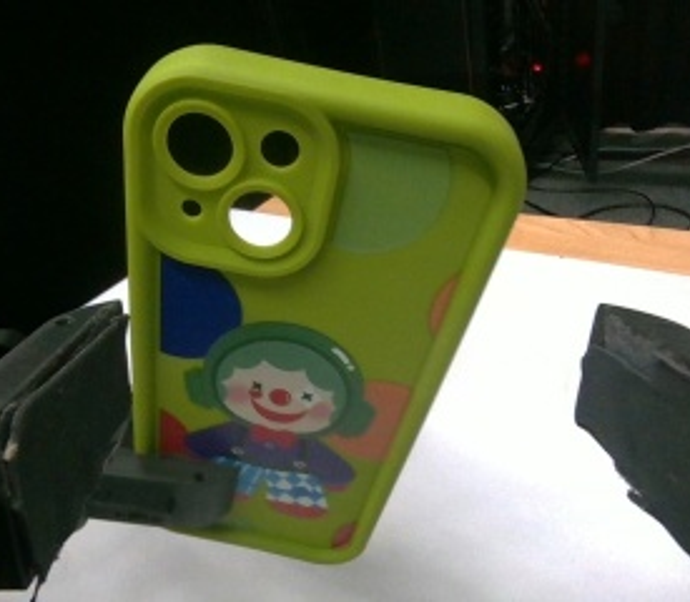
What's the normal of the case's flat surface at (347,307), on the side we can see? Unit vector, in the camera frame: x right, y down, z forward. (-0.05, 0.60, -0.80)
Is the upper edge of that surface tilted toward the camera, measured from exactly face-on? yes
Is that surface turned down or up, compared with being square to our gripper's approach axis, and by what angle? 19° down
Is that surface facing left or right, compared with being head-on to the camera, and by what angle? 3° left
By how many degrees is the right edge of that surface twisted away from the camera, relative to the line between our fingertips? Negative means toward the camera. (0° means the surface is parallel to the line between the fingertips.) -7
